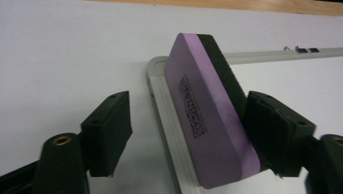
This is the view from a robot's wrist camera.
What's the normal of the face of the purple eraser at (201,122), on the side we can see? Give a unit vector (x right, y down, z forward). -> [-0.91, 0.09, -0.41]
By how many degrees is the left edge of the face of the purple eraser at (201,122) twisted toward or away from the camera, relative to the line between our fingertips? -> 65° away
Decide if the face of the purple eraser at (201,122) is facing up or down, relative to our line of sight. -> down
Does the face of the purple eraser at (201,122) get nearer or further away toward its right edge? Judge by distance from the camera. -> nearer
